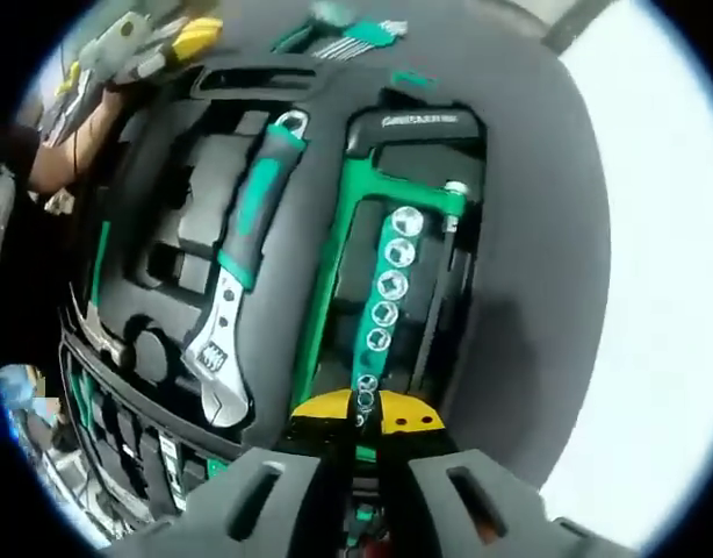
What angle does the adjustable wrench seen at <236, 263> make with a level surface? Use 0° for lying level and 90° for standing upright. 1°
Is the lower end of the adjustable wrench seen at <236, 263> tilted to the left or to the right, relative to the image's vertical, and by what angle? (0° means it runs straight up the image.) left by 16°
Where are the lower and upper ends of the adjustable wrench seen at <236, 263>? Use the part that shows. <211, 426> and <299, 111>
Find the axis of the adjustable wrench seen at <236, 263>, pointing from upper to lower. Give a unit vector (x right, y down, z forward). x=-0.28, y=0.96, z=-0.04
